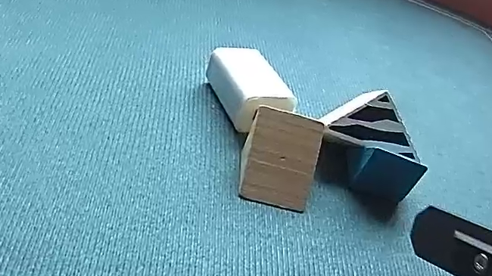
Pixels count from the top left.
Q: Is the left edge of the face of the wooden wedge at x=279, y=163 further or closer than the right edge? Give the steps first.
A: Normal (right, down, forward): [0.20, -0.06, -0.98]
Result: closer
